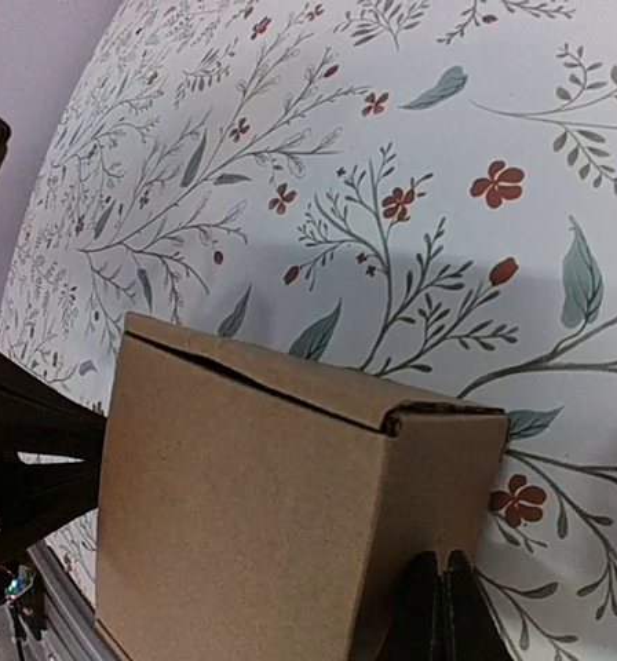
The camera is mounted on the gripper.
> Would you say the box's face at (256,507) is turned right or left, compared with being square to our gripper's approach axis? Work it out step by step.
Normal (right, down, forward): [-0.64, -0.17, -0.75]
Fingers: [0.23, -0.42, 0.88]
Result: left
